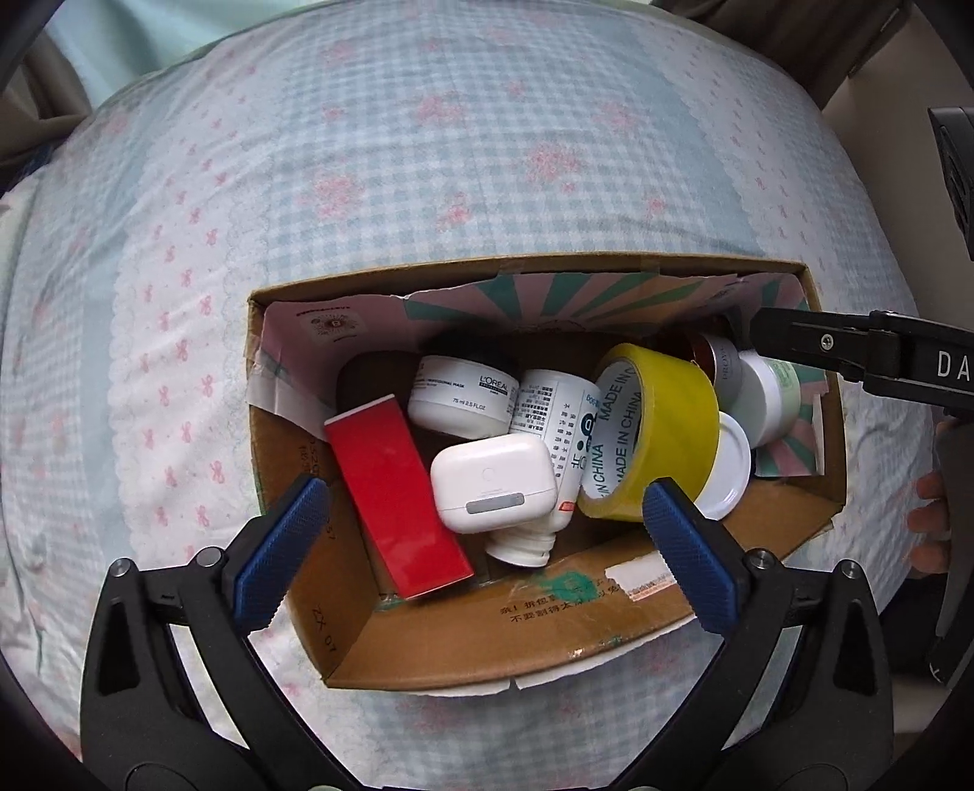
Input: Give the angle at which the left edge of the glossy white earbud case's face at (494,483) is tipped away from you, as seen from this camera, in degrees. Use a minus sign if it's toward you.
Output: -4
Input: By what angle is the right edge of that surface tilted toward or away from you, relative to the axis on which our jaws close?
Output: 2 deg away.
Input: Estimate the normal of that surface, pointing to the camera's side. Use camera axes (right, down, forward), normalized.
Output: (0.05, -0.10, -0.99)
